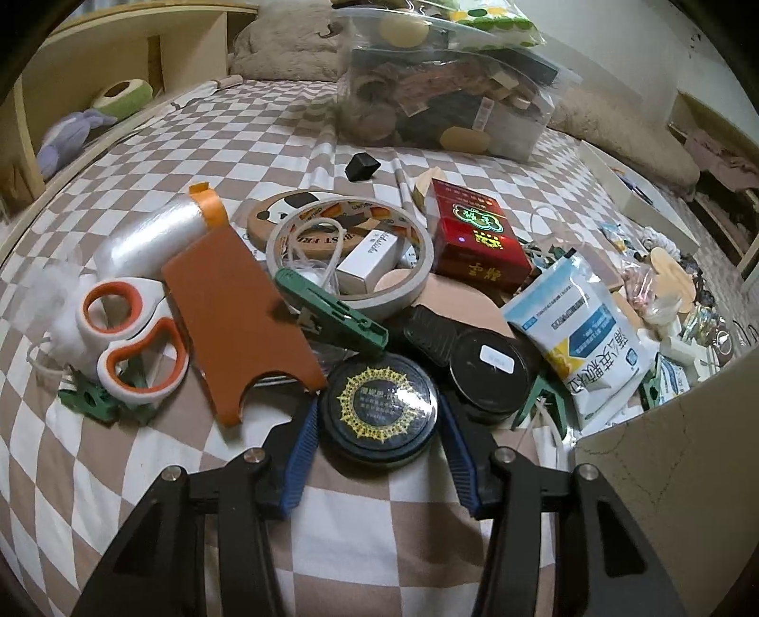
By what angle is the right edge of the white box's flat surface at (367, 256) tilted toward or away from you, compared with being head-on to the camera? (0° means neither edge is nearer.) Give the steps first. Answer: Normal (right, down, forward): [-0.04, -0.61, -0.79]
Result: toward me by 6 deg
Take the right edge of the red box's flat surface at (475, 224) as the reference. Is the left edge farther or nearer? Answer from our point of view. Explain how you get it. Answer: Normal (right, down, forward): [0.21, -0.64, -0.74]
Result: nearer
